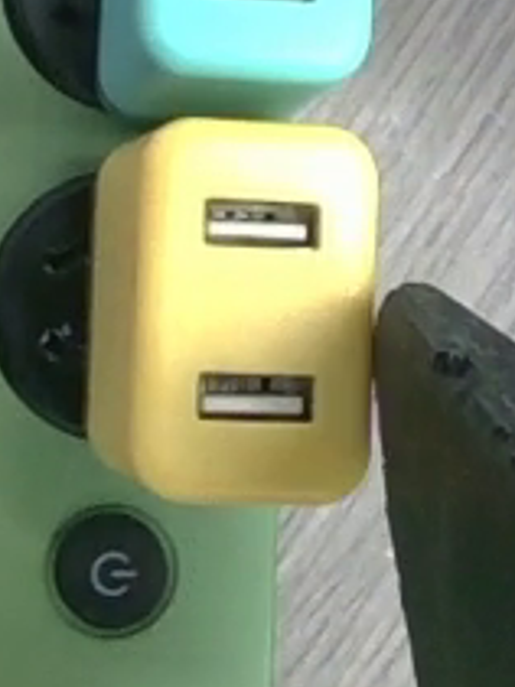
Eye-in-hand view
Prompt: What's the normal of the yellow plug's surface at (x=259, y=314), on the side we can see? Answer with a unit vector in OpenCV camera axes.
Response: (0.22, 0.04, -0.97)

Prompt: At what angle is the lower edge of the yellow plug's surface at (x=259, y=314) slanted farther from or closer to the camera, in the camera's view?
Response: 1° farther.

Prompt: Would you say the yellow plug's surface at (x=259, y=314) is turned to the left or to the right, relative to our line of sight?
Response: Right.

